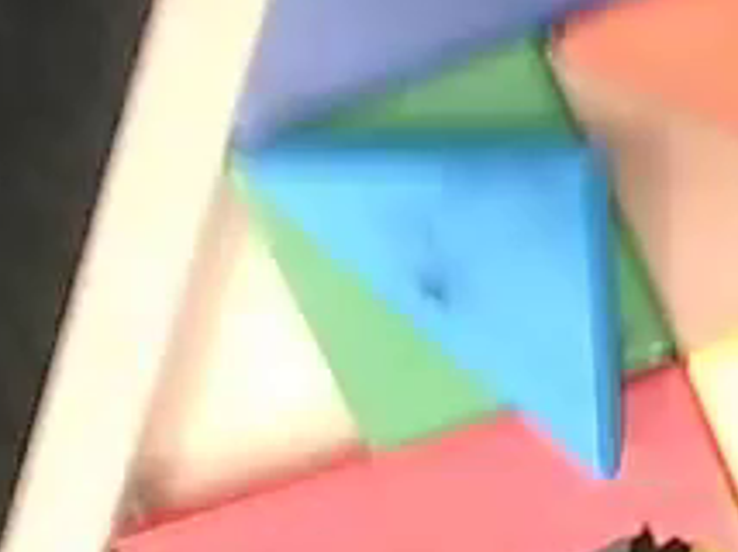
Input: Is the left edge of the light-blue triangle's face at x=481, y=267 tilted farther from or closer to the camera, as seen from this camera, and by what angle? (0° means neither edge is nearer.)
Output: 18 deg farther
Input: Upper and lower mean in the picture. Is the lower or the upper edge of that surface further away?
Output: lower
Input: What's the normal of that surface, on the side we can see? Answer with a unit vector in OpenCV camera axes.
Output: (-0.36, 0.28, -0.89)
